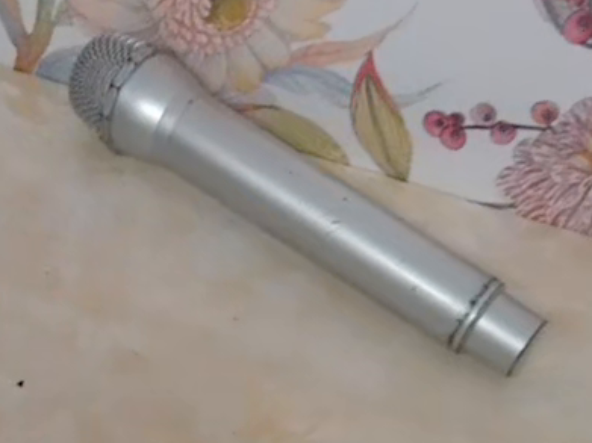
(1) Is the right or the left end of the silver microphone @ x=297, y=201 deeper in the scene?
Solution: Left.
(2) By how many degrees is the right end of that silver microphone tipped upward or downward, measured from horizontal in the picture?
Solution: 33° down.
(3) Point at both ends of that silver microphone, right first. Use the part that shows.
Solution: x=527, y=349 and x=75, y=58
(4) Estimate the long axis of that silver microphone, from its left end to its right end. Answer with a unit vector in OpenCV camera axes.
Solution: (0.80, 0.50, -0.32)
